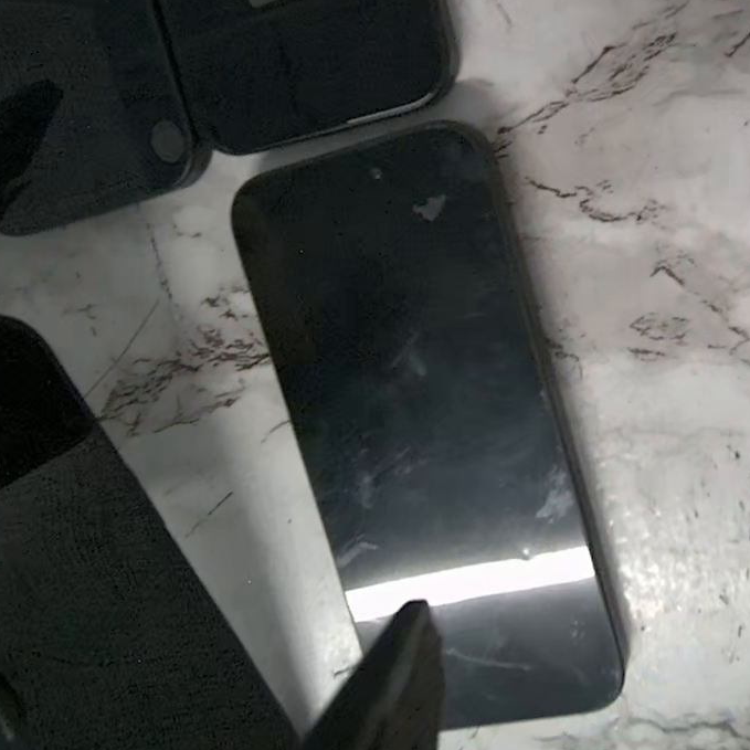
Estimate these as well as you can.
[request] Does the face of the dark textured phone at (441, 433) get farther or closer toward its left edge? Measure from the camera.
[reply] farther
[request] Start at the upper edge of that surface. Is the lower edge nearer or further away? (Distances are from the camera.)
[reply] further away
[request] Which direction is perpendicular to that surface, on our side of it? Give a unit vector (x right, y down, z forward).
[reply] (-0.45, 0.32, -0.84)
